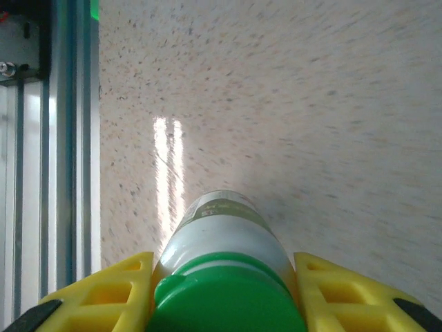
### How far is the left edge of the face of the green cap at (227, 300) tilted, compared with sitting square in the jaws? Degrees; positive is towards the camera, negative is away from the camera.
0

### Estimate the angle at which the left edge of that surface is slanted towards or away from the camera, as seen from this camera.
Towards by 1 deg

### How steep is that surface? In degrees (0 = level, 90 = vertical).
15 deg

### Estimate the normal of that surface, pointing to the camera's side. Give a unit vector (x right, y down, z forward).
x=-0.01, y=0.04, z=-1.00

